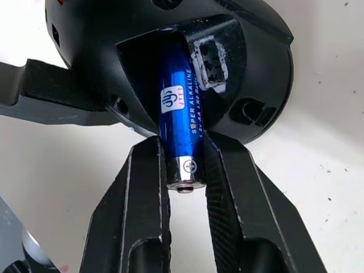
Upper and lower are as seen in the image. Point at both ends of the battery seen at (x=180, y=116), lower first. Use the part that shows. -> (x=186, y=192) and (x=174, y=39)
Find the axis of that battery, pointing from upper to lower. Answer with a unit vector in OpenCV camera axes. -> (0.07, 0.95, -0.29)
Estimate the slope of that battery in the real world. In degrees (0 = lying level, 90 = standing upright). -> 25 degrees
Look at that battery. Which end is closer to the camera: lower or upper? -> the lower end
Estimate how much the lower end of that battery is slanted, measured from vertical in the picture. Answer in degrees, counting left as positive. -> -4
